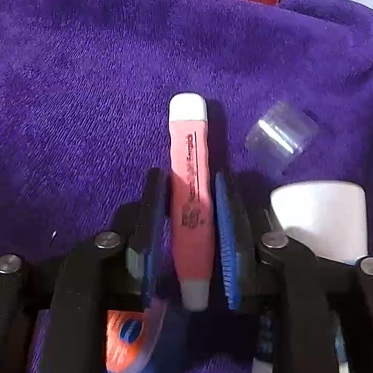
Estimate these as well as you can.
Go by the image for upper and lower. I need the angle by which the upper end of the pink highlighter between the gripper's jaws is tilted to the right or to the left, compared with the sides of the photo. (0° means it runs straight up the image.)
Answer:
2 deg to the left
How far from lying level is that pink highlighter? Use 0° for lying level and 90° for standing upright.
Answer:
1 deg
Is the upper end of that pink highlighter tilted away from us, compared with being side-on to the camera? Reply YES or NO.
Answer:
YES
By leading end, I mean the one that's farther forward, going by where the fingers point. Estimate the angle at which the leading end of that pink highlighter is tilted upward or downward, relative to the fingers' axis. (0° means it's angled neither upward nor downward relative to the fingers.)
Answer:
43 deg upward
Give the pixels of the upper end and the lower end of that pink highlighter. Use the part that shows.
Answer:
[188, 93] and [194, 312]
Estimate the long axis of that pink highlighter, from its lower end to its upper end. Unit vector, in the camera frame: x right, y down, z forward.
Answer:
[-0.02, -0.96, 0.28]
